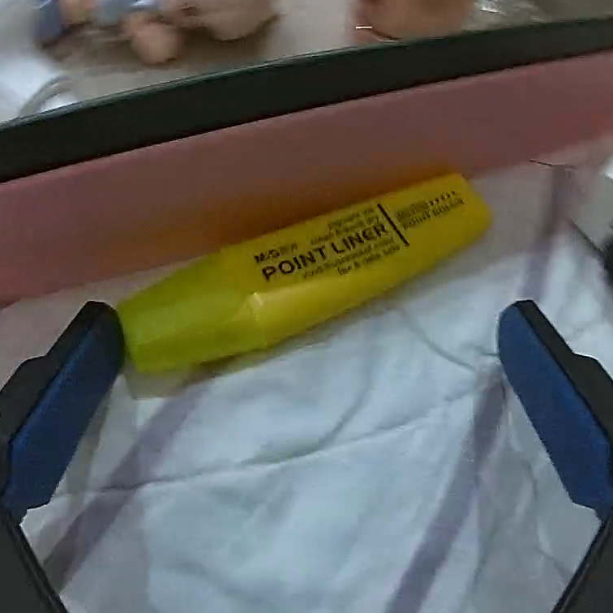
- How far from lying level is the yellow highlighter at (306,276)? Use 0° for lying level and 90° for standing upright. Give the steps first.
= Ends: right (482,196); left (126,346)
Axis, left to right (right, down, forward): x=0.88, y=-0.39, z=0.26
Up: x=0.08, y=-0.37, z=-0.93
Result: 2°
